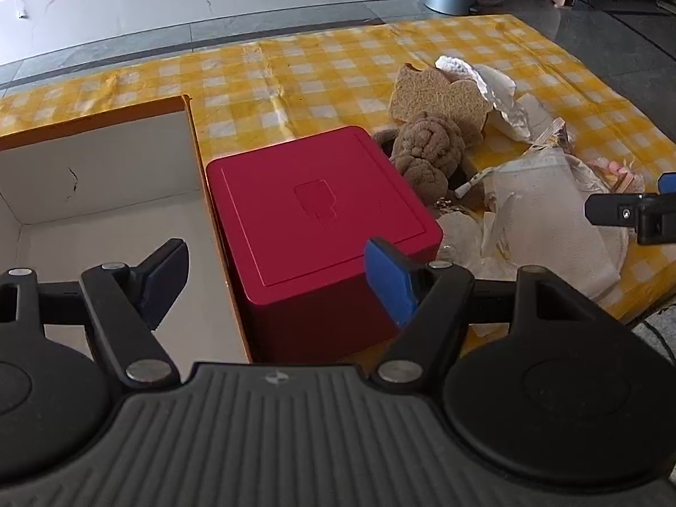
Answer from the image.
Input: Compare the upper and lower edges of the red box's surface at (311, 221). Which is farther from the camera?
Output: the upper edge
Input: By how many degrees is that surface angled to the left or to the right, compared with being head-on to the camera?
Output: 0°
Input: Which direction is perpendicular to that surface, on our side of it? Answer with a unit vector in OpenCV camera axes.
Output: (0.05, -0.59, -0.81)
